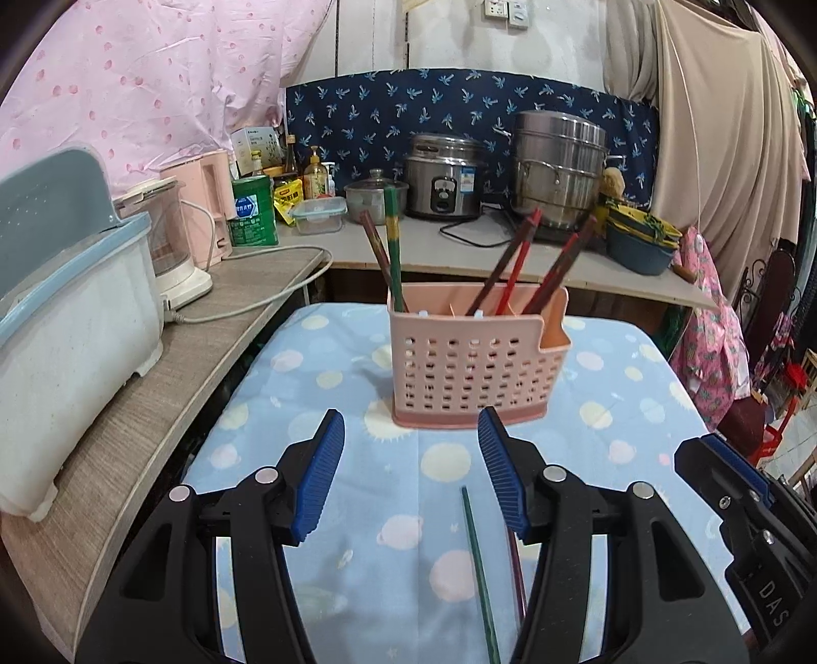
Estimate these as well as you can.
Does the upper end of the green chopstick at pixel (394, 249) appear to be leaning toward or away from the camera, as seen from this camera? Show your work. Ends: upper (390, 187); lower (398, 312)
Axis, lower to upper (right, down, forward): (-0.03, -0.74, -0.68)
Result: Toward the camera.
